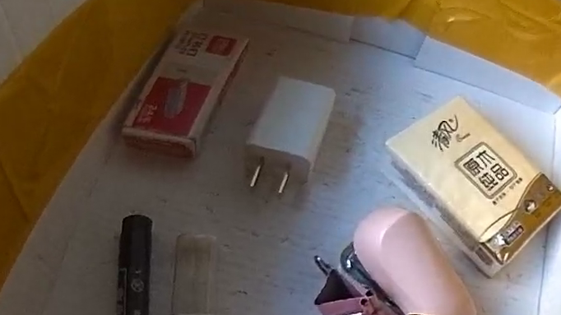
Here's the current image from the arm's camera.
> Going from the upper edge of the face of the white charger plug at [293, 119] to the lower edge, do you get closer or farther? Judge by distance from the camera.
Closer
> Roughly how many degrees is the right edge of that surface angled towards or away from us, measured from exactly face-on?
Away by 6 deg
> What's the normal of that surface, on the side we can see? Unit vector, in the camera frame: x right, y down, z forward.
(0.06, -0.52, -0.85)
